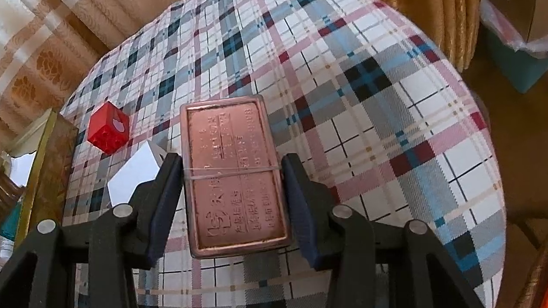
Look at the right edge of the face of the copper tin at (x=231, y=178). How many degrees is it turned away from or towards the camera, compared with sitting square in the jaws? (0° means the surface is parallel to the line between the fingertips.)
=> 3 degrees towards
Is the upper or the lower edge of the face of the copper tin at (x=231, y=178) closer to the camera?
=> lower
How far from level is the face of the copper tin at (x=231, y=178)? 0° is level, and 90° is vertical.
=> 32 degrees
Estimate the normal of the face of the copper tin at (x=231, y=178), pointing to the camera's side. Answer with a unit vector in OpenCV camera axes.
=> [0.10, -0.39, -0.91]
